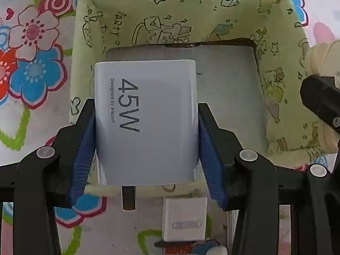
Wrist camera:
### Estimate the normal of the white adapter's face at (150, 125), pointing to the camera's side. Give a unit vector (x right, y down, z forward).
x=0.07, y=0.08, z=-0.99

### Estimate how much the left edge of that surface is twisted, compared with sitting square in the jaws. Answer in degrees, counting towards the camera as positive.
-2

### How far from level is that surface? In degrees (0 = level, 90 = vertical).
13°.

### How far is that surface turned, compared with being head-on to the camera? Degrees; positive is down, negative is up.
4

